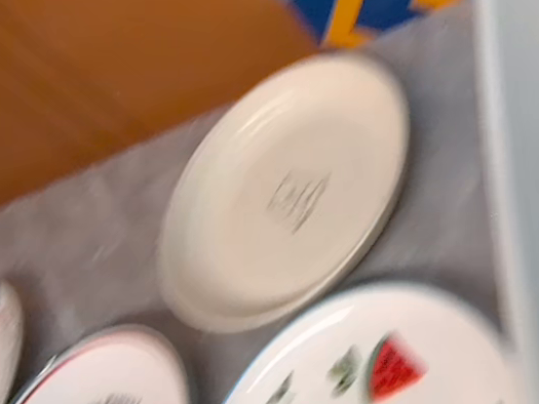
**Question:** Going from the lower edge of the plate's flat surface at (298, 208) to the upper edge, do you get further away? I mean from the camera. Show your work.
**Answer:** Normal (right, down, forward): (-0.62, -0.47, -0.63)
Result: Yes

